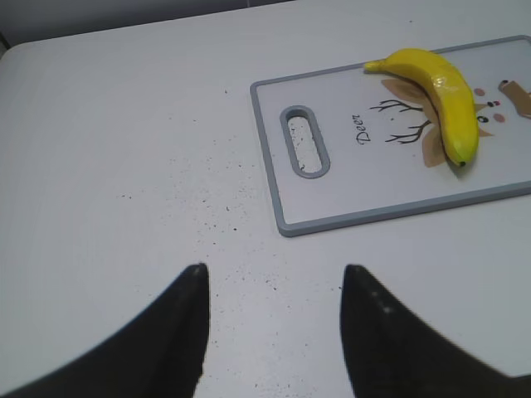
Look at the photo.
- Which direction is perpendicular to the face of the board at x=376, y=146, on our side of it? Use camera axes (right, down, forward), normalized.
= (-0.11, -0.59, -0.80)
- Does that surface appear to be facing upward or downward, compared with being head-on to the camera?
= Up
